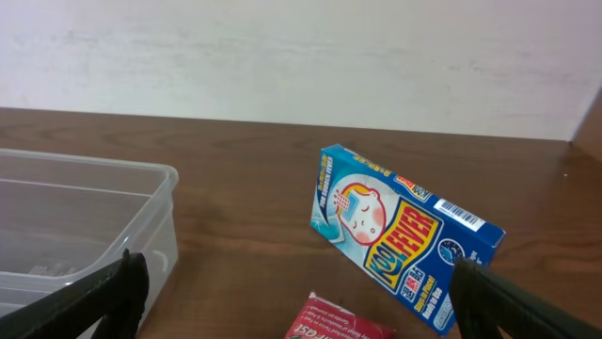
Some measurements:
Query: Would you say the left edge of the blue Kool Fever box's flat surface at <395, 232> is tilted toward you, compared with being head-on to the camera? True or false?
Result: False
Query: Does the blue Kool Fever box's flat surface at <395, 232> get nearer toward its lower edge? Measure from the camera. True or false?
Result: False
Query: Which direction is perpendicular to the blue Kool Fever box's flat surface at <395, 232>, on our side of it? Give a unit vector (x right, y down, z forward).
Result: x=-0.74, y=0.19, z=-0.65
